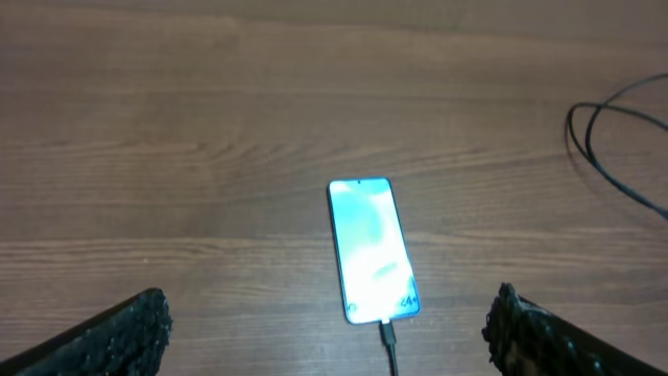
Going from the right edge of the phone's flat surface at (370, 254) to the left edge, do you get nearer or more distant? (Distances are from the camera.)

Nearer.

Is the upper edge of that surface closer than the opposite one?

Nope.

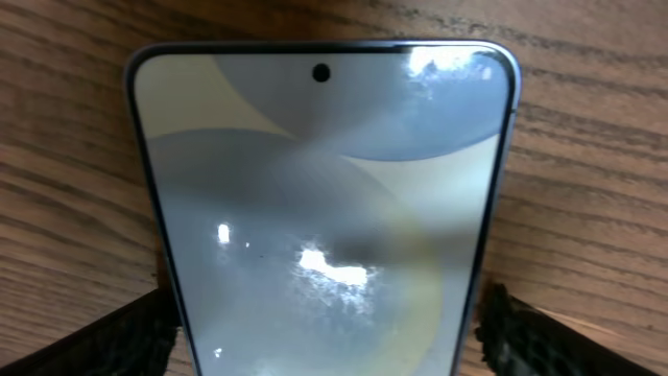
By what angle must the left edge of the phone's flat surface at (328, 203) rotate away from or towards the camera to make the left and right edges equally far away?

Turn it towards the camera by 1 degree.

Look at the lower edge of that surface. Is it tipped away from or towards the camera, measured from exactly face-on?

Away.

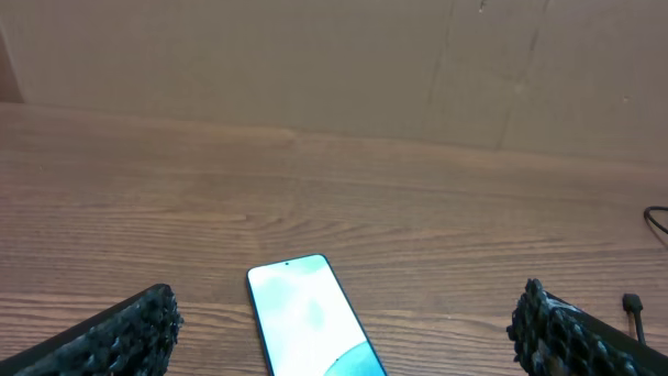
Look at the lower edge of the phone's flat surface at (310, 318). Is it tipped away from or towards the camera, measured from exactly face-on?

Towards.

